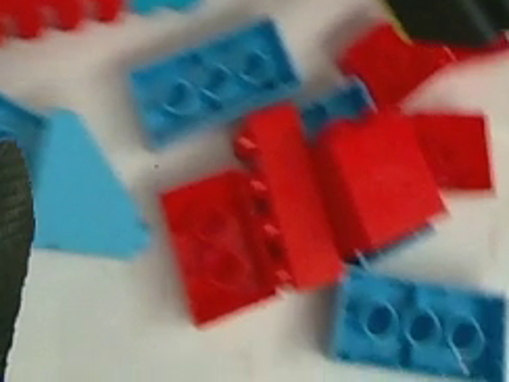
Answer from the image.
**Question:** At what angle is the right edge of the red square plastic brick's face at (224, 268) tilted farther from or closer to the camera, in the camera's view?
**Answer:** Farther by 6°.

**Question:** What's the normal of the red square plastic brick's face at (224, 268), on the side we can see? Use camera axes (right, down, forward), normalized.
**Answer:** [0.13, -0.11, -0.99]

